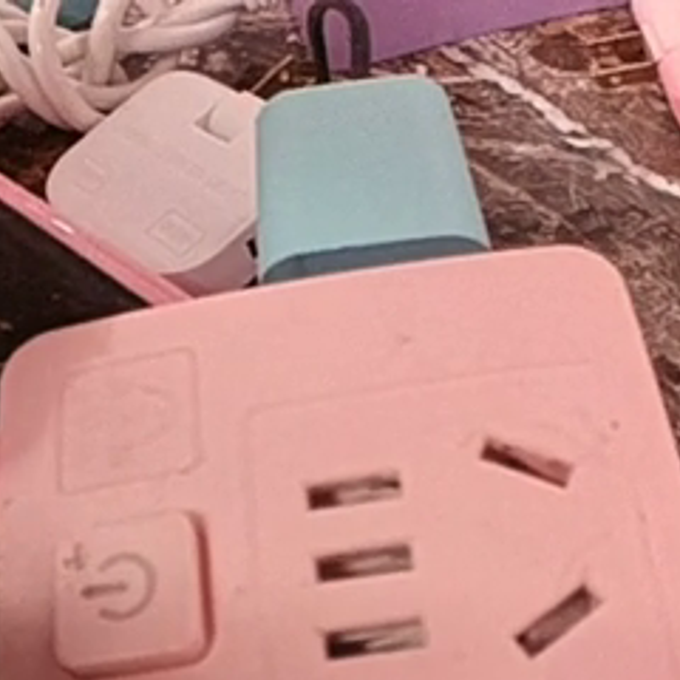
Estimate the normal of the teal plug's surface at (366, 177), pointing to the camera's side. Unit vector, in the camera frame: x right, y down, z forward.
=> (-0.08, -0.60, -0.80)
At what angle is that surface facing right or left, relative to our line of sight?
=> left by 5 degrees
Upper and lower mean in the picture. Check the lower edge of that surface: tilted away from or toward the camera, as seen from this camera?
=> toward
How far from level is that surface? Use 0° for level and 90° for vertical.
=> 6 degrees
